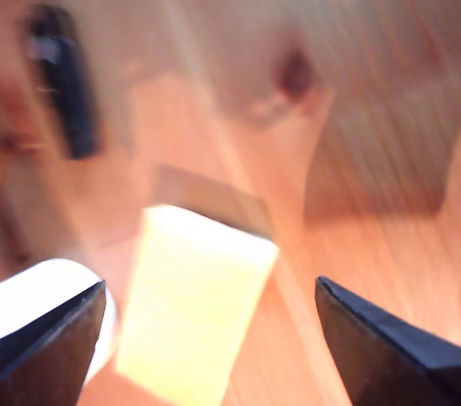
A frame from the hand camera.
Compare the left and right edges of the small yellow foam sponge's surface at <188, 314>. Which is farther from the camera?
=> left
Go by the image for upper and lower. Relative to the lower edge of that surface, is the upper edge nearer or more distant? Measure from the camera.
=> nearer
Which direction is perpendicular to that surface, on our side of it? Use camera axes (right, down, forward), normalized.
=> (-0.35, 0.25, -0.90)
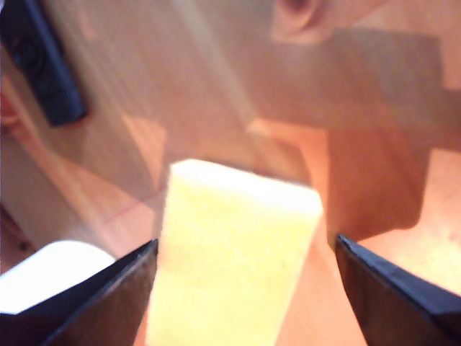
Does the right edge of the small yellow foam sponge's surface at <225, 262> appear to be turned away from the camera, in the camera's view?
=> no
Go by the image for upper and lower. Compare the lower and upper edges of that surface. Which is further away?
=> lower
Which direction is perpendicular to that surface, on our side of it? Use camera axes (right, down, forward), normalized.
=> (-0.25, 0.29, -0.92)
